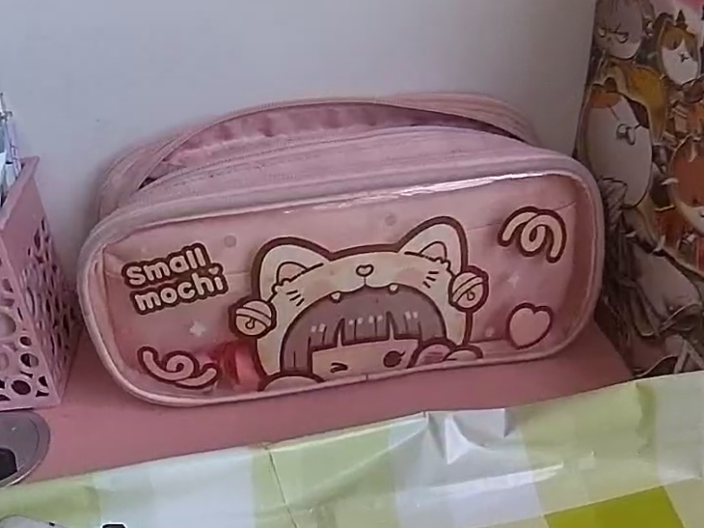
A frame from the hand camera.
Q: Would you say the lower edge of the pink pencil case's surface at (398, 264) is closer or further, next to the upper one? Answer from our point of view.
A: Further
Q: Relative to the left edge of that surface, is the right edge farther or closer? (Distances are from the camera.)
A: Farther
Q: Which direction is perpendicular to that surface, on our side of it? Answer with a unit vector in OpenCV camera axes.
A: (0.26, 0.45, -0.86)
